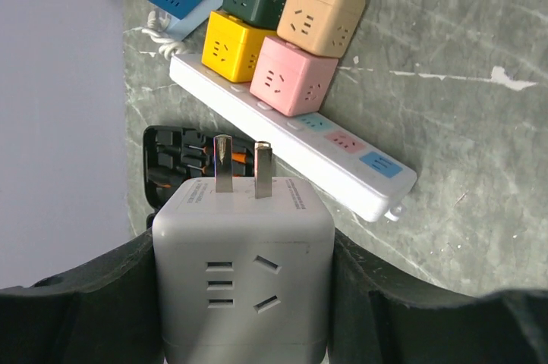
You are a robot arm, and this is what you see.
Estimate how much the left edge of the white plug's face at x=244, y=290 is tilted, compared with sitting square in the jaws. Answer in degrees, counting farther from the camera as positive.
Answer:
-2
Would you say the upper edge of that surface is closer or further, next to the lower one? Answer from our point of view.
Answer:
closer
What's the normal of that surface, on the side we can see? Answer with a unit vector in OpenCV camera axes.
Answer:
x=0.05, y=0.26, z=-0.97
